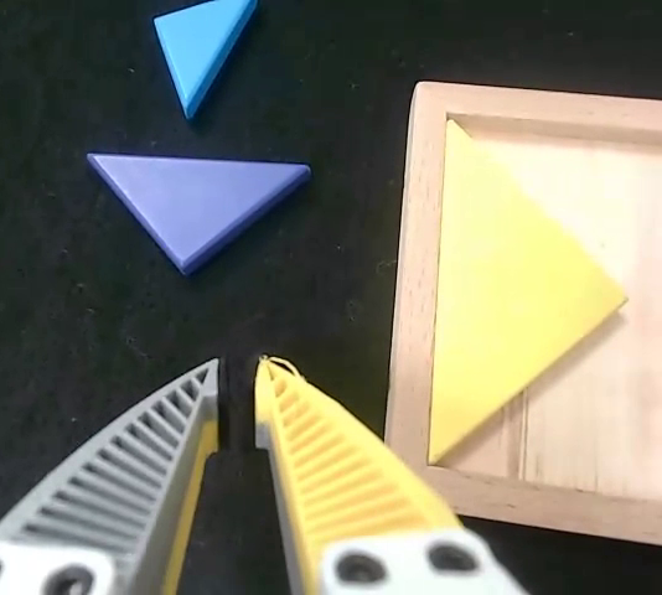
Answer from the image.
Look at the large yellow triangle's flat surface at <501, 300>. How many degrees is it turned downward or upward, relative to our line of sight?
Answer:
16 deg upward.
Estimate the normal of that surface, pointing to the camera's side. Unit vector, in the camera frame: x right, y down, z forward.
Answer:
(0.03, -0.26, -0.96)
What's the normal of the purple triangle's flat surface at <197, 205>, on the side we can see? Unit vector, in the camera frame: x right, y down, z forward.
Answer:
(0.07, -0.25, -0.97)
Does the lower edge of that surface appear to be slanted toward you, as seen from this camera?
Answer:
Yep.
